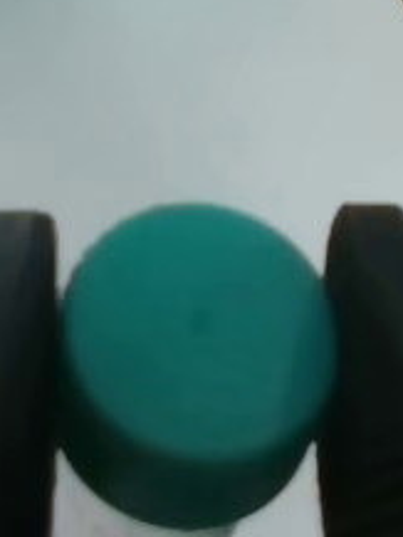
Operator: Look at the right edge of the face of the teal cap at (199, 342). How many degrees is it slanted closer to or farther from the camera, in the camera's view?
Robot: 6° farther.
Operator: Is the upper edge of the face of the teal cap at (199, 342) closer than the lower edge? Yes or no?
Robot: No.
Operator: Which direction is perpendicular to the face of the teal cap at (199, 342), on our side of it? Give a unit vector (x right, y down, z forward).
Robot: (0.09, -0.59, -0.80)
